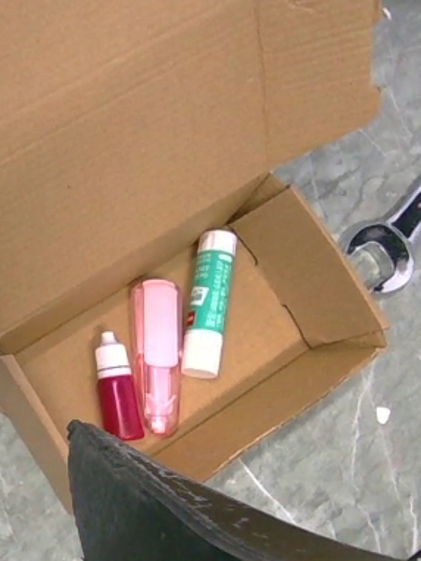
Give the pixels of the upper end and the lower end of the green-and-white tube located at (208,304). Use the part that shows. (218,228) and (199,378)
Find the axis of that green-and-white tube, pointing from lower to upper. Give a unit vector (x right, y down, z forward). (0.09, -0.93, 0.37)
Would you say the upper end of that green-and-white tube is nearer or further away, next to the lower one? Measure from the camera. further away
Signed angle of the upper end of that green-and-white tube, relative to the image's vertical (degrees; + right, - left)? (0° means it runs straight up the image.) 7
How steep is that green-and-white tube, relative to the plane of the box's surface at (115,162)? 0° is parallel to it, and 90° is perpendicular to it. 24°
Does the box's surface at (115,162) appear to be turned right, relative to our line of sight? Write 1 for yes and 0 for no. 1
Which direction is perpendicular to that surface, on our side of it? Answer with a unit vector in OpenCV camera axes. (0.68, 0.23, -0.69)
